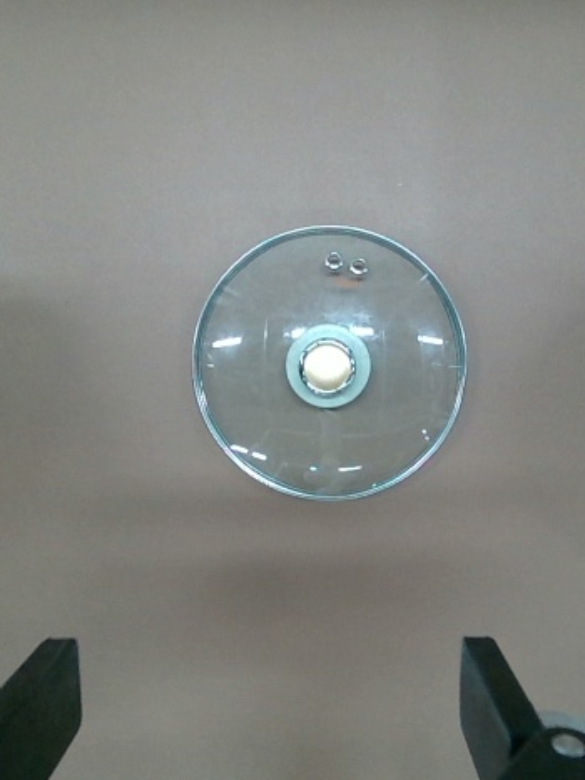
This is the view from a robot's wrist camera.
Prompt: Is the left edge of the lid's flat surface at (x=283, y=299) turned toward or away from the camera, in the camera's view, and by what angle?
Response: 4 degrees away.

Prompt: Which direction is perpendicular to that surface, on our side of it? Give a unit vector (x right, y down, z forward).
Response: x=-0.06, y=0.08, z=-0.99

